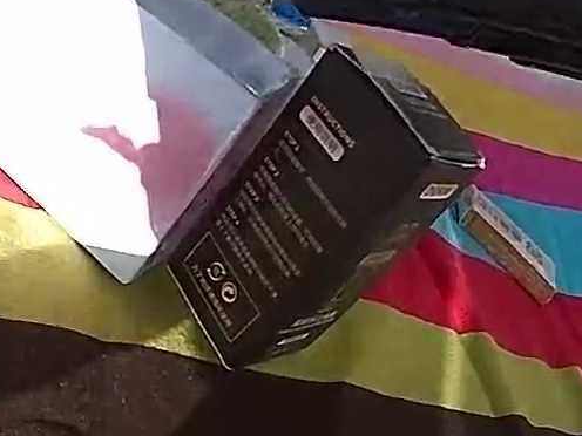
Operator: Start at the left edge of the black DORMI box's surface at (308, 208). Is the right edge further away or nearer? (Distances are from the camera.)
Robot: nearer
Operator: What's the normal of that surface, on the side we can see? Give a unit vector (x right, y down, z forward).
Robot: x=-0.42, y=0.12, z=-0.90
